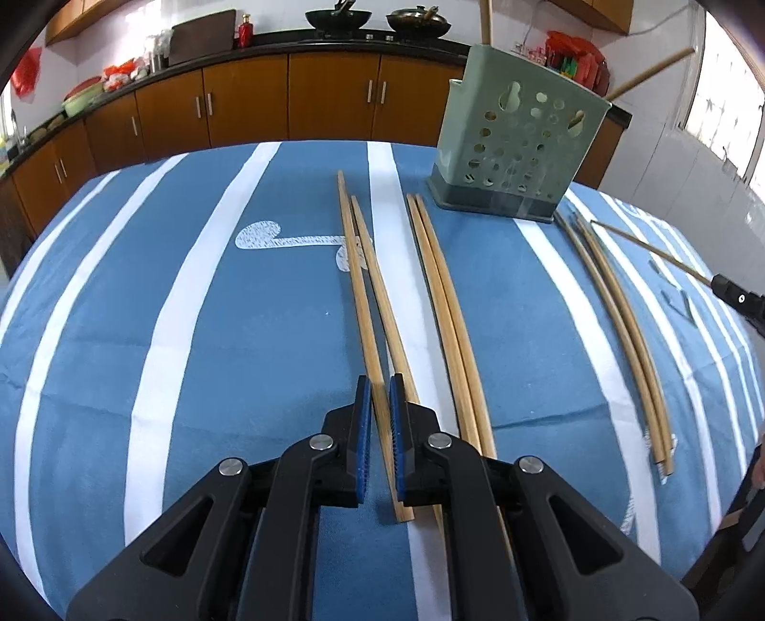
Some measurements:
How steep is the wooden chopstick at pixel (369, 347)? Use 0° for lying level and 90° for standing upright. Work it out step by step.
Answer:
Ends: upper (340, 171); lower (402, 521)
Axis, lower to upper (right, down, forward): (-0.18, -0.79, 0.59)
Up: (0.12, -0.62, -0.78)
Result: 0 degrees
